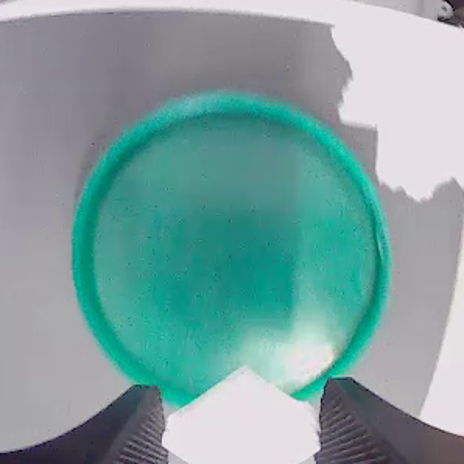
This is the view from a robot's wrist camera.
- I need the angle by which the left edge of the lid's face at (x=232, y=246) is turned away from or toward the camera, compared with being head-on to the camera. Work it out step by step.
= Normal (right, down, forward): [-0.08, 0.07, -0.99]
Result: 5 deg away
